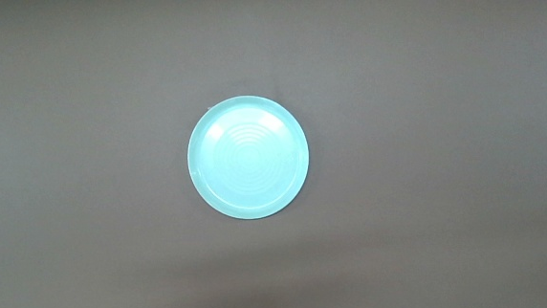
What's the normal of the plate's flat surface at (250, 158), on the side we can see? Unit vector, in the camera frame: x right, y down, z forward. (0.02, -0.05, -1.00)
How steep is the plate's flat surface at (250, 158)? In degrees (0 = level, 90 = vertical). 0°.
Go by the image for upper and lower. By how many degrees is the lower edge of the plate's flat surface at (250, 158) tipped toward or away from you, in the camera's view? 2° toward.
